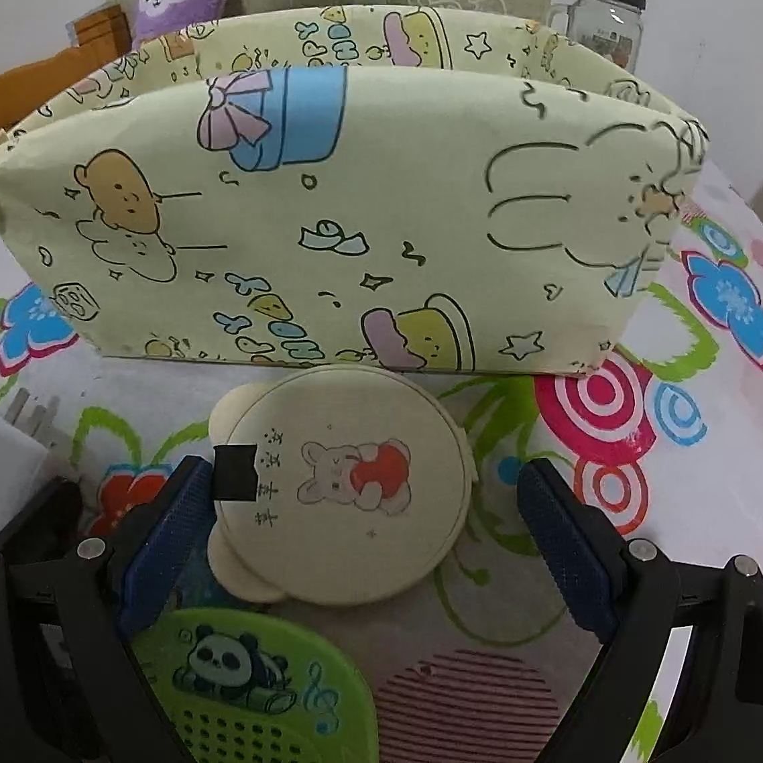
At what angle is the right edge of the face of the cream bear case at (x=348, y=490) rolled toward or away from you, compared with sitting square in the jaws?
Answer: 0 deg
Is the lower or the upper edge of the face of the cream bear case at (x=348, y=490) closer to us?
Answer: lower
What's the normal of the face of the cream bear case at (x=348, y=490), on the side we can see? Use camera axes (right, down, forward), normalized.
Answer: [0.03, -0.51, -0.86]
